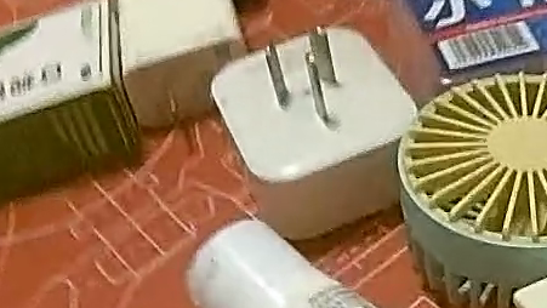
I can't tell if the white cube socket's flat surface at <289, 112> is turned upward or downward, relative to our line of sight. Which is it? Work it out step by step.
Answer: Normal (right, down, forward): x=-0.24, y=-0.70, z=-0.67
Result: Upward.
